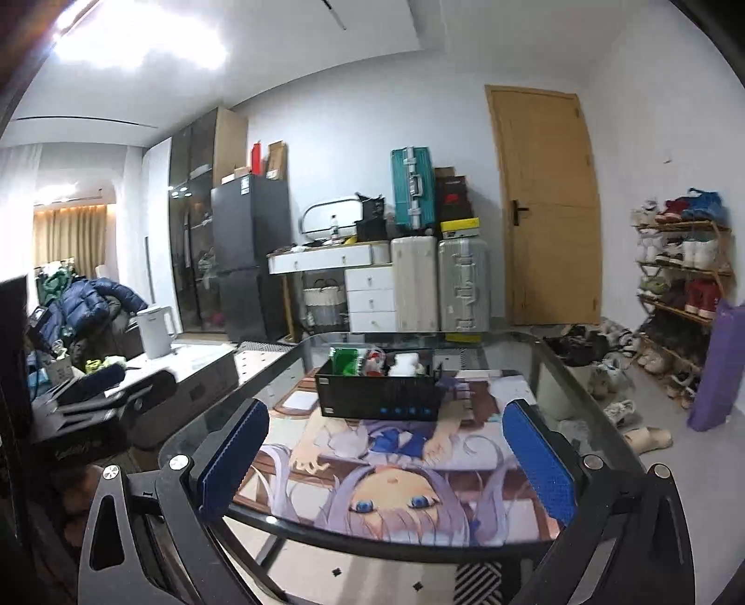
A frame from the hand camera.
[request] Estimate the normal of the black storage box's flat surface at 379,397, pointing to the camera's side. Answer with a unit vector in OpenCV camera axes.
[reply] x=-0.19, y=0.18, z=-0.96
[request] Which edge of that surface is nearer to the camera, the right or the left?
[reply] right
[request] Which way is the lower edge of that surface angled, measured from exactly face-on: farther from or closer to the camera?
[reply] farther
